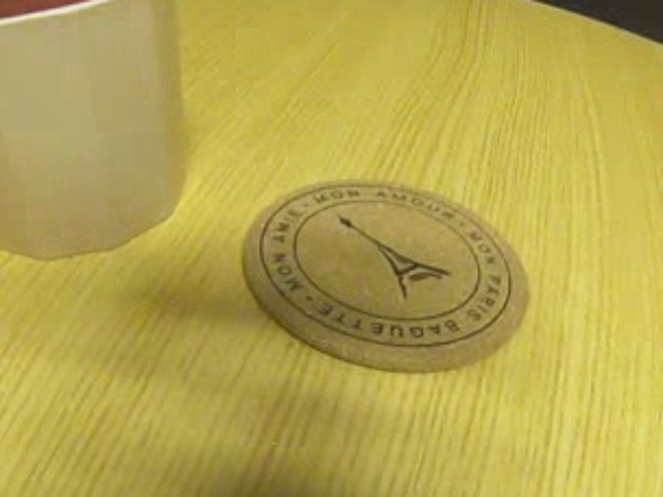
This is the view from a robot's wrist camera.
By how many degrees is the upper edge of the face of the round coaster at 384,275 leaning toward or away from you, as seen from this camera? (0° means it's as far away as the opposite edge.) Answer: 46° away from me
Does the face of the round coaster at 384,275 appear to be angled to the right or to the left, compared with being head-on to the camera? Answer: to the right
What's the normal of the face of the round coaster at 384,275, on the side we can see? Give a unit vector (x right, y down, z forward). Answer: x=0.09, y=-0.75, z=-0.66
